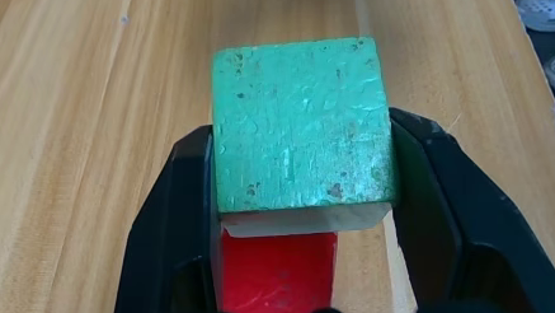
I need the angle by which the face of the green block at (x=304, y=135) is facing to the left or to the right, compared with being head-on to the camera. 3 degrees right
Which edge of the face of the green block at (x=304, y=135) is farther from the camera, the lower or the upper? Upper
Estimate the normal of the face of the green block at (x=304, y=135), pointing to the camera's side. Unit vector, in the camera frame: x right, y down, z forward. (0.00, -0.28, -0.96)
